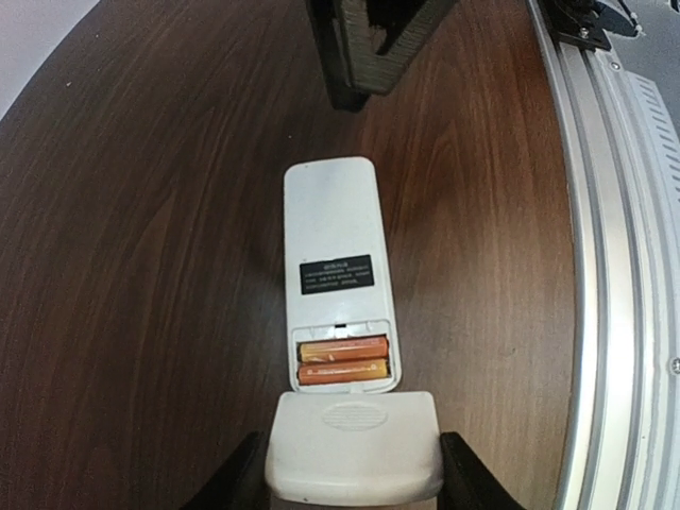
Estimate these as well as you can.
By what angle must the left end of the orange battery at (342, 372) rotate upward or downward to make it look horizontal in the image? turn it upward by 7°
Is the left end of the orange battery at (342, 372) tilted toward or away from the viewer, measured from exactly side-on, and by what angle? away from the viewer by 2°
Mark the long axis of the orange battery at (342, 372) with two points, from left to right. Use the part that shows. (298, 377) and (387, 367)
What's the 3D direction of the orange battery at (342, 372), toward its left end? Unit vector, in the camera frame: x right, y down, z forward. (-0.99, 0.12, 0.00)
